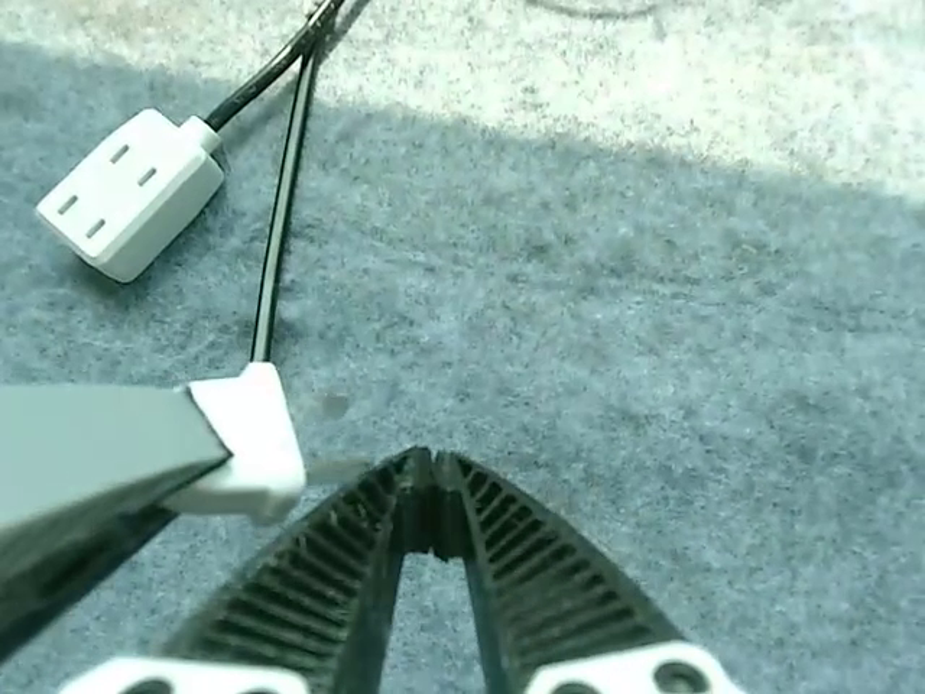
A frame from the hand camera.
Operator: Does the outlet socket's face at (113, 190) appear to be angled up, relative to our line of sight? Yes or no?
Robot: Yes.
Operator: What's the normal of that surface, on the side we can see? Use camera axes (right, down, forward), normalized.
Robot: x=-0.02, y=-0.23, z=-0.97
